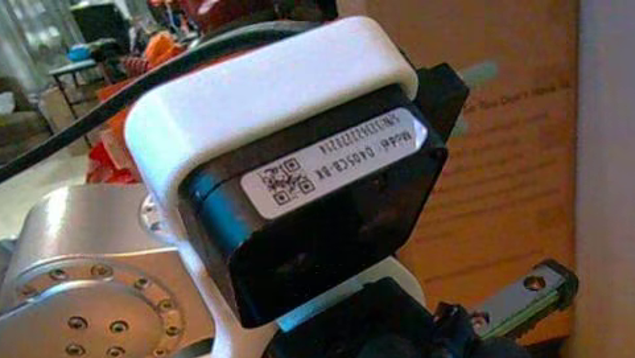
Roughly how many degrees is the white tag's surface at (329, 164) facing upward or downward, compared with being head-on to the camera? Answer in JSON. {"direction": "up", "degrees": 34}
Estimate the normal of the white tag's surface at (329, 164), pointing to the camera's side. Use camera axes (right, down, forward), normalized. (0.09, -0.54, -0.84)
